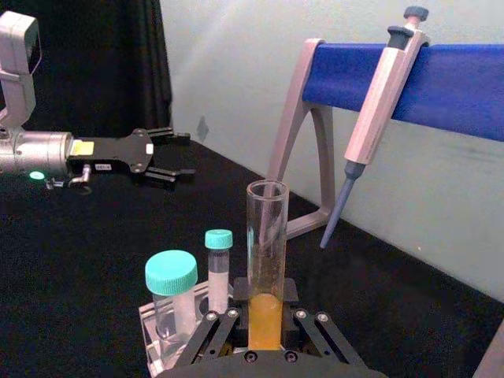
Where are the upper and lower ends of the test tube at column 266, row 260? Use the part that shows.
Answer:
column 267, row 179 and column 265, row 349
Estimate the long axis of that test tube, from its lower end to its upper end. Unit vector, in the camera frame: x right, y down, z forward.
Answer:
[-0.01, -0.91, -0.41]
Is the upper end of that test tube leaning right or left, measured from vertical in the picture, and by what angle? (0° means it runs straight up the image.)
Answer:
0°
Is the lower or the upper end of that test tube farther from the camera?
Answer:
the lower end
